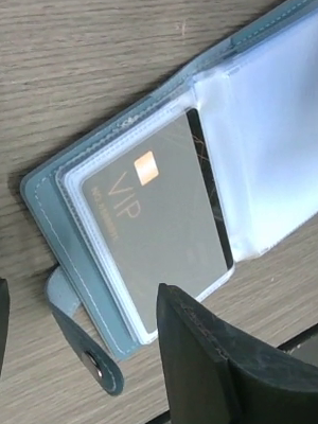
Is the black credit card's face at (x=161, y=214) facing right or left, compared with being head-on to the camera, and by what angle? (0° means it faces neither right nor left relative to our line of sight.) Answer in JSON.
{"direction": "right", "degrees": 41}
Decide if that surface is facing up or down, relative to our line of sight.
Down.
